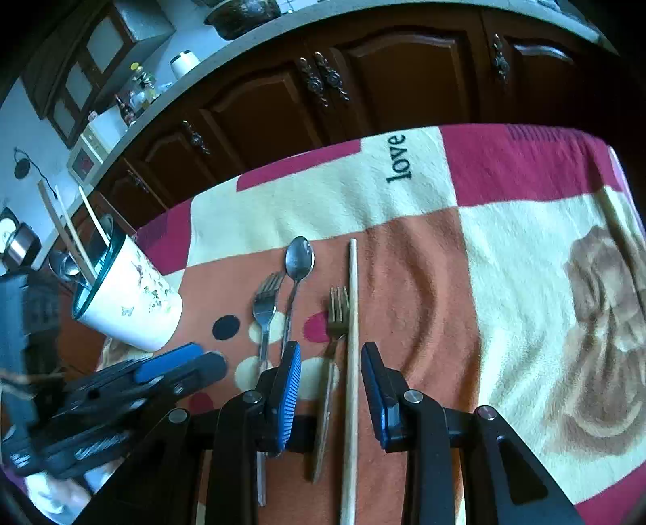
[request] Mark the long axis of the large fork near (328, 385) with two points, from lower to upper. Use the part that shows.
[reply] (313, 482) and (341, 285)
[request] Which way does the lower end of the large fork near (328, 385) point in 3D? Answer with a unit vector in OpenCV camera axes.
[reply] x=-0.14, y=0.78, z=-0.61
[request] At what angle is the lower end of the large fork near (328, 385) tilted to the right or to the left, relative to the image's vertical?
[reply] Left by 8 degrees
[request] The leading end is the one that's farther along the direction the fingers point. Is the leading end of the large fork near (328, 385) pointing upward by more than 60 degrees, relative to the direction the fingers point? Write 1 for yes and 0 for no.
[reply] 0
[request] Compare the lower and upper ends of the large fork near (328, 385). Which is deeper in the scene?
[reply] Upper
